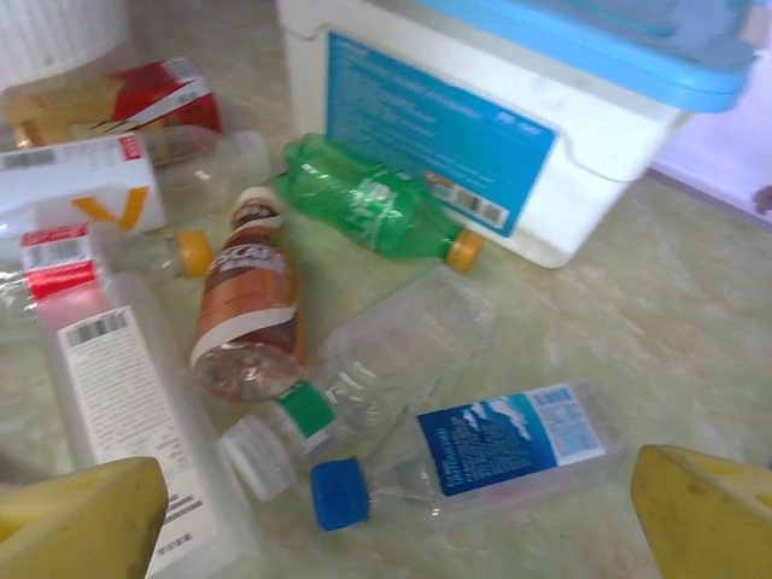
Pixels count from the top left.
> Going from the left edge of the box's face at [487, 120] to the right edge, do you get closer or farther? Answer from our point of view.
Closer.
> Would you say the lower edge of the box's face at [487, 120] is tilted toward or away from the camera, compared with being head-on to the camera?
Away.
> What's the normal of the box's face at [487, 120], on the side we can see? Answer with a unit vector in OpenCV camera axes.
[-0.55, 0.67, -0.51]
